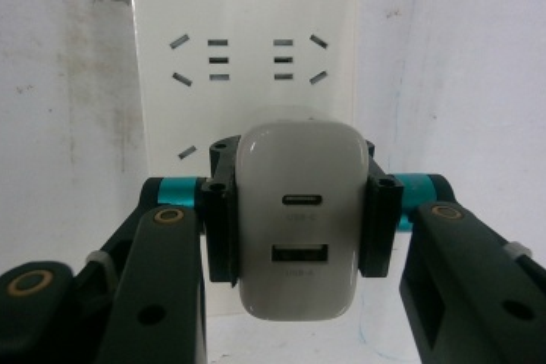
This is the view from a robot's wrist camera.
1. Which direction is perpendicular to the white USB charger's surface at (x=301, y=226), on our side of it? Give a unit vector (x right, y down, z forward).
(0.03, 0.25, -0.97)
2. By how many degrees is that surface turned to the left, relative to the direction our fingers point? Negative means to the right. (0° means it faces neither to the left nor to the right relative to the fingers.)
1
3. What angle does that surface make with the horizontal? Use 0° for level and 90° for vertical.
8 deg.
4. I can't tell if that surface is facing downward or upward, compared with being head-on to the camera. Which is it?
Down.
